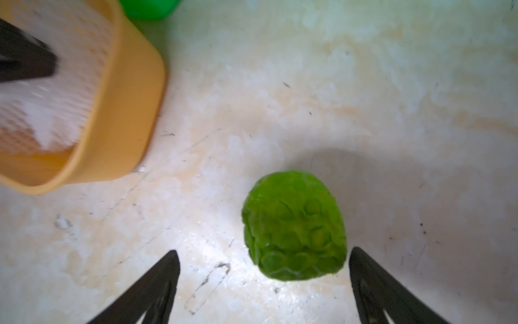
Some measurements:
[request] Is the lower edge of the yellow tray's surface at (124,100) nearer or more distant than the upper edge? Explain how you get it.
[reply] Normal (right, down, forward): (0.96, 0.26, -0.09)
Result: more distant
